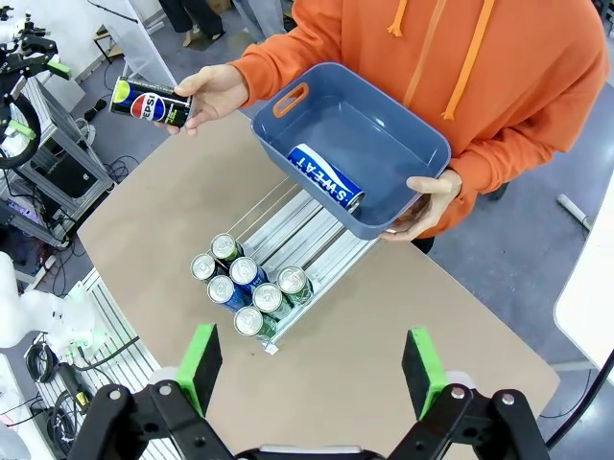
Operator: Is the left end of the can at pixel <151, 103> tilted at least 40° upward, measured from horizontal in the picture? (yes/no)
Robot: no
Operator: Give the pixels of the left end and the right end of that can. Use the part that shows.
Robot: <113, 91> and <189, 115>
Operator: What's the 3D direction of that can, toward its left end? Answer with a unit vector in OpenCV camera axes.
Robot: [-0.80, -0.20, -0.57]
